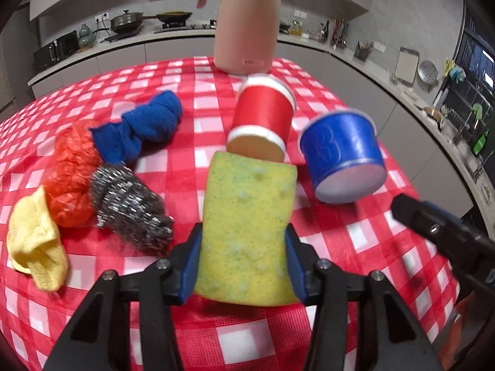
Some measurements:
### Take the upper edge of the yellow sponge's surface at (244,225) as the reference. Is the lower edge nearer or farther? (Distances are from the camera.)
Nearer.

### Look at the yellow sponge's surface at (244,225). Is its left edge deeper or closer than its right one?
Closer.

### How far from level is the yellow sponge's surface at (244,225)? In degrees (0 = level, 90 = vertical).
15 degrees.

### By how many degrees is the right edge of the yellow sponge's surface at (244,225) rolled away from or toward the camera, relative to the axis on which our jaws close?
8 degrees away.

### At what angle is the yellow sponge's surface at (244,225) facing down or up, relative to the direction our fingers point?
38 degrees up.

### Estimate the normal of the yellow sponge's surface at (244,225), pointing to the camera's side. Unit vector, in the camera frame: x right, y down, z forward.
[0.19, -0.36, -0.91]

